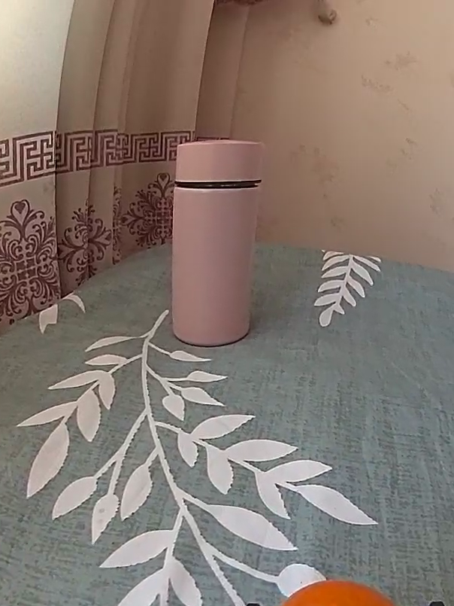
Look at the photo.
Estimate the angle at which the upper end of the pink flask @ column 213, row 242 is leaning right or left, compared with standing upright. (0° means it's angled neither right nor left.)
0°

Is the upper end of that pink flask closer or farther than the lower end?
closer

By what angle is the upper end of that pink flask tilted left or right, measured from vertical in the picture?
right by 4°

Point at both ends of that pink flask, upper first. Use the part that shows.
column 222, row 139 and column 209, row 346

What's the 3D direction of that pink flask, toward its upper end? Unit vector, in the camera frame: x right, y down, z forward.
x=0.03, y=-0.94, z=-0.35

